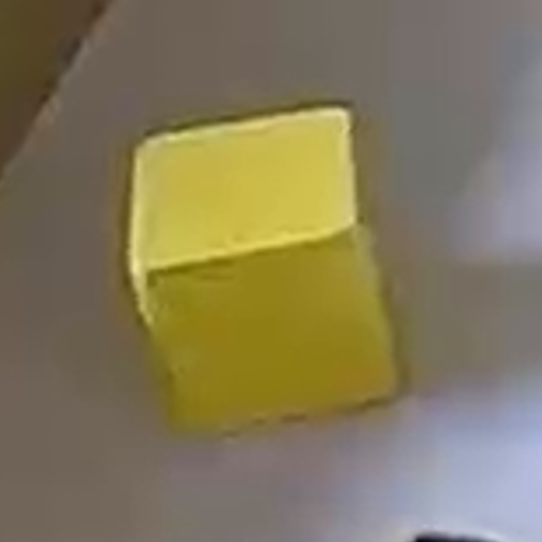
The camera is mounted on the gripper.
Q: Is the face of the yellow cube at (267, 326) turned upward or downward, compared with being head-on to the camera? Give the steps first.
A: Normal (right, down, forward): x=-0.03, y=0.49, z=-0.87
Result: Downward.
